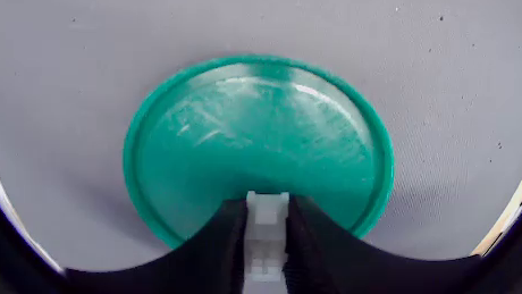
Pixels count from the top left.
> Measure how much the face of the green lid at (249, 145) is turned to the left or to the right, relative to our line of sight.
6° to the left
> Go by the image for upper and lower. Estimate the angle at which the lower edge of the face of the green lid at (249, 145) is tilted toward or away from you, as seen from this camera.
19° away from me
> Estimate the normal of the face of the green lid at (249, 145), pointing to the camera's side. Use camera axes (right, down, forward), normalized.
x=-0.06, y=0.33, z=-0.94
